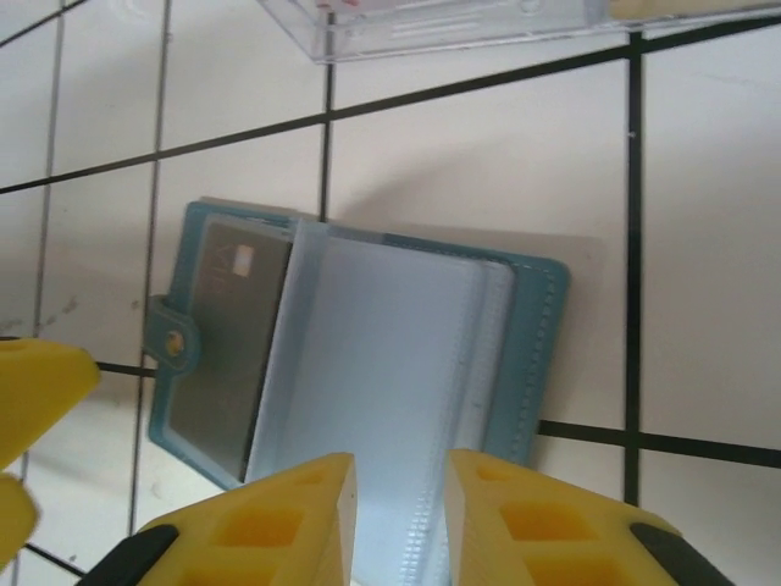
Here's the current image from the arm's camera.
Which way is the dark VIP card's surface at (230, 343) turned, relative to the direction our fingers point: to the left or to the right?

to the left

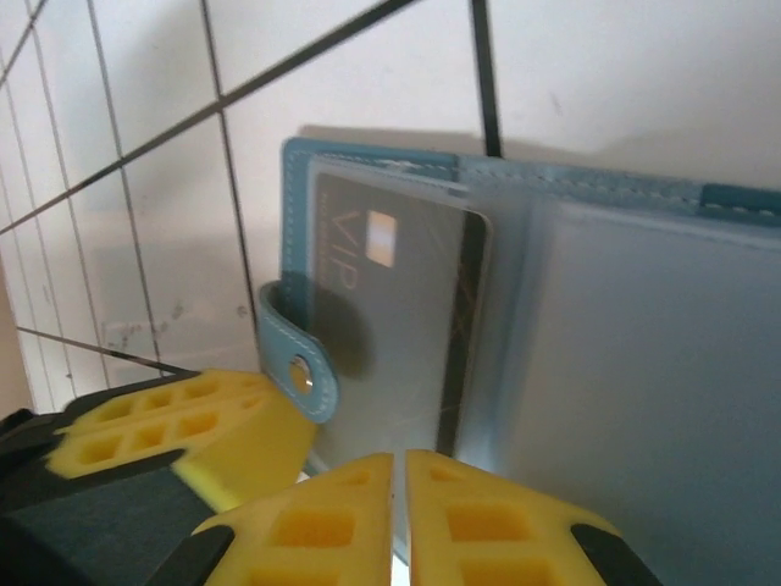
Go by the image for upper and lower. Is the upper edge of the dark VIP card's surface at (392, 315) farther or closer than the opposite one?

closer

